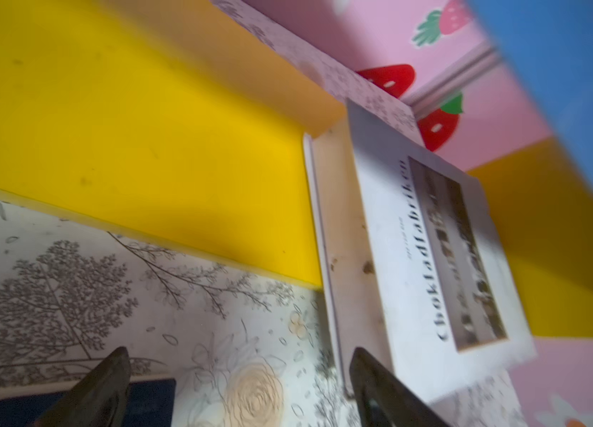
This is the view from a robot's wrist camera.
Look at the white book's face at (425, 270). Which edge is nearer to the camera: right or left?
left
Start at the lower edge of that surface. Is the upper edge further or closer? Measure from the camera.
further
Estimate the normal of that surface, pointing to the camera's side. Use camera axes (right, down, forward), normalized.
[0.65, -0.32, -0.69]
